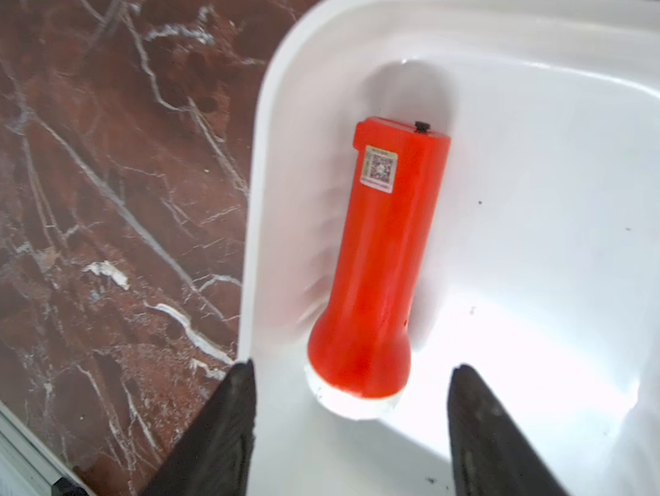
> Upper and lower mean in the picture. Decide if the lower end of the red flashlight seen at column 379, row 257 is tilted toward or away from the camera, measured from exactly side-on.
Away from the camera.
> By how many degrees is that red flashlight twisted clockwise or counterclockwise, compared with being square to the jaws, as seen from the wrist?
12 deg clockwise.
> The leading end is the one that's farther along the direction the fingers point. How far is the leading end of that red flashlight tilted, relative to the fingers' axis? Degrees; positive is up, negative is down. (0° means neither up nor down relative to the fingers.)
73
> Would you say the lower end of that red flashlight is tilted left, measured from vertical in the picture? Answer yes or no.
Yes.
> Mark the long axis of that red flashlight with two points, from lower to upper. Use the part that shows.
column 345, row 416 and column 408, row 119
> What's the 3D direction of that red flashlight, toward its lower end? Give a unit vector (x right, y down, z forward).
x=-0.19, y=0.91, z=0.38
